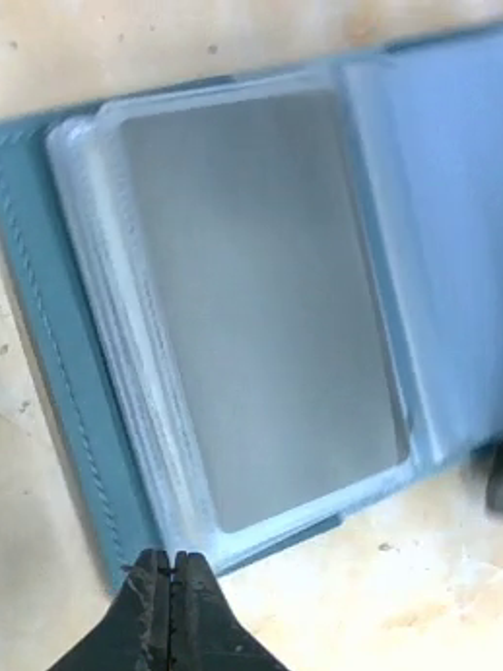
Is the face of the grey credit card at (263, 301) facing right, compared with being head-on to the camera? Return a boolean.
True
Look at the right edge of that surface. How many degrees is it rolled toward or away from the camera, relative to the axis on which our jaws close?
Away from the camera by 23 degrees
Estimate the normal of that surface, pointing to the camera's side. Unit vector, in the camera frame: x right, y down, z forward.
(0.47, -0.06, -0.88)
